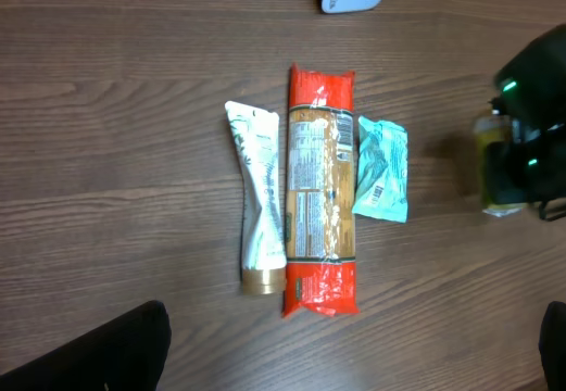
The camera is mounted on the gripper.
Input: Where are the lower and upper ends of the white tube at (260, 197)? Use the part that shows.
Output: (265, 293) and (255, 101)
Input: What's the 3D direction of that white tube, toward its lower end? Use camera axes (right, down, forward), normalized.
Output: [0.06, 0.99, -0.16]
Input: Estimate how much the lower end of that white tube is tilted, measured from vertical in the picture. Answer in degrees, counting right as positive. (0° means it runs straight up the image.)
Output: 3
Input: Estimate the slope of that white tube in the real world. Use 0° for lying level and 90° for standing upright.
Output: 2 degrees.
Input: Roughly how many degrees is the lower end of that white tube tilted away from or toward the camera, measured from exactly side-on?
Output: Toward by 10 degrees.
